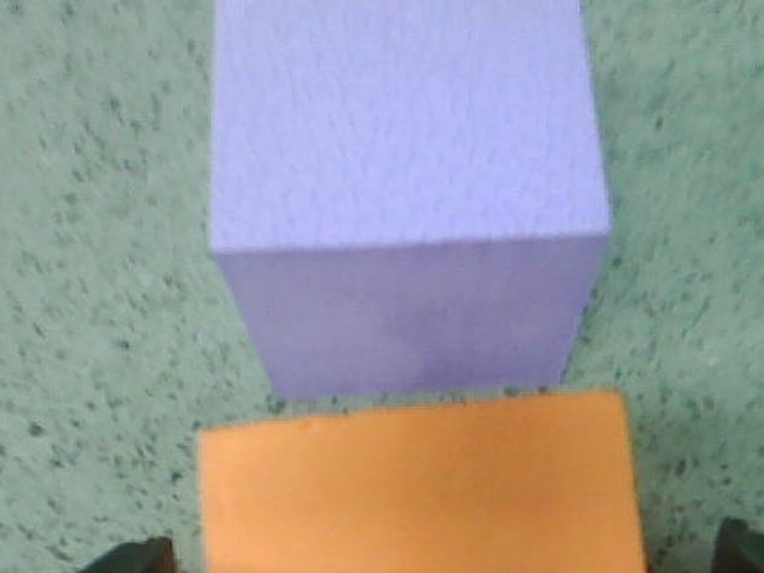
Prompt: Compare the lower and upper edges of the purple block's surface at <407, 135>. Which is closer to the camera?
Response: lower

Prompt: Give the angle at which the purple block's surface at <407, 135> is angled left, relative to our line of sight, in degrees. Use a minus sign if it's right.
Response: 3

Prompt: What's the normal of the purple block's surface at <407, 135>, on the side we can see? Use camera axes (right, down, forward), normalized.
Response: (-0.07, -0.47, -0.88)

